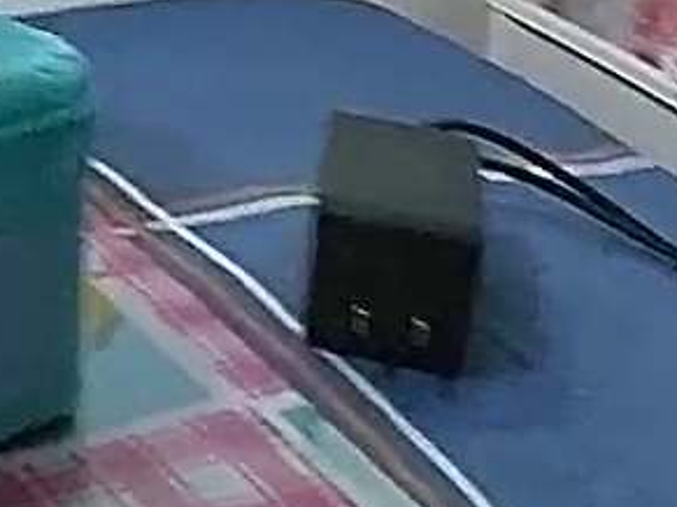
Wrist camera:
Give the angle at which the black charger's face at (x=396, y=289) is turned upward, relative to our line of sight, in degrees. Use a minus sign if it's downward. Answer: -26
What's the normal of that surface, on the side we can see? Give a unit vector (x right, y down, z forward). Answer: [-0.03, 0.41, -0.91]
